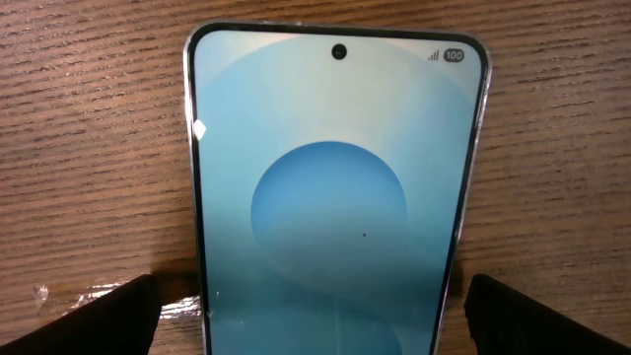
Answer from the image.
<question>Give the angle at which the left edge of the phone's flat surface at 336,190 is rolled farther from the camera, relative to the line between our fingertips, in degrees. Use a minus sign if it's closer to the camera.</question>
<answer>-2</answer>
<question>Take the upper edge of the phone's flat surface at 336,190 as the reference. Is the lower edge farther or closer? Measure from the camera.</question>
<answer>farther</answer>
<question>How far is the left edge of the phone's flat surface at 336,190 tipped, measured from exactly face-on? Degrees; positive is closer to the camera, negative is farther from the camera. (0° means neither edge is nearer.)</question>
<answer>6</answer>
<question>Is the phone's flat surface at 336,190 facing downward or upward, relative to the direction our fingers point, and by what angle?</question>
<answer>9° up</answer>
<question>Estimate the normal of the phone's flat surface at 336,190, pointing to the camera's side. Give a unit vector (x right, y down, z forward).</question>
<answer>[0.03, 0.28, -0.96]</answer>
